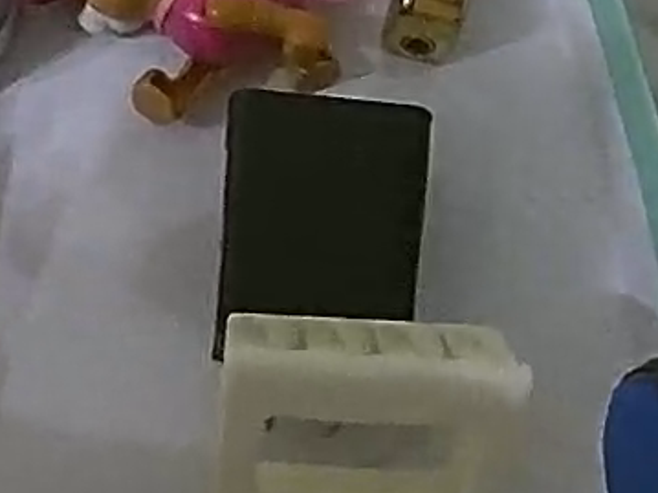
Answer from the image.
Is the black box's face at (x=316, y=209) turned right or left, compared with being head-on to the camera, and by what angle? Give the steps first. Normal (right, down, forward): [0.11, -0.27, -0.96]
Result: right by 6 degrees
